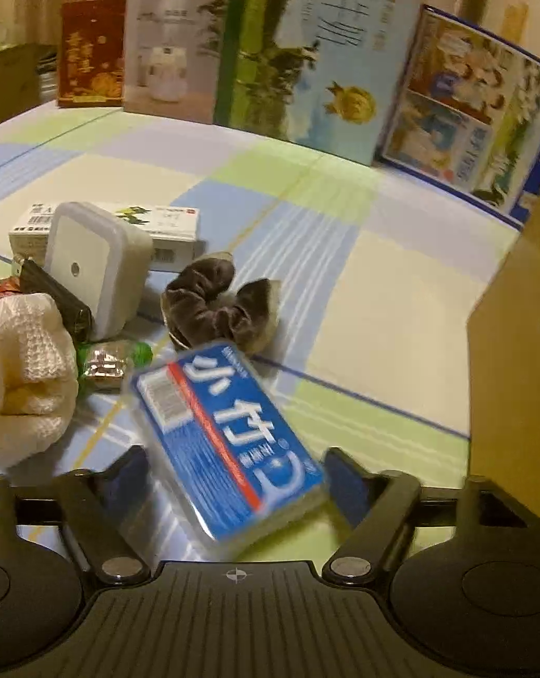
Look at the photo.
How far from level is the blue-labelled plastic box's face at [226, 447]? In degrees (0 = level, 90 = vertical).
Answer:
2 deg
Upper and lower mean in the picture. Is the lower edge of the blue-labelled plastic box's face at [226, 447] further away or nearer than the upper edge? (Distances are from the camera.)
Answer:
nearer
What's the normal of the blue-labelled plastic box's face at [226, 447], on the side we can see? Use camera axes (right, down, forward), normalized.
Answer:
(0.16, -0.65, -0.74)
